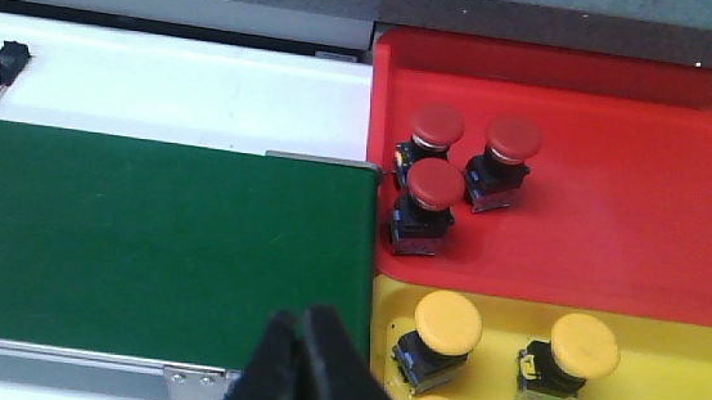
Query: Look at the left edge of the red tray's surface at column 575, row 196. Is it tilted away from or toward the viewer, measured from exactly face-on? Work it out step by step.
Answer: Normal (right, down, forward): (0.15, -0.57, -0.81)
Result: Toward the viewer
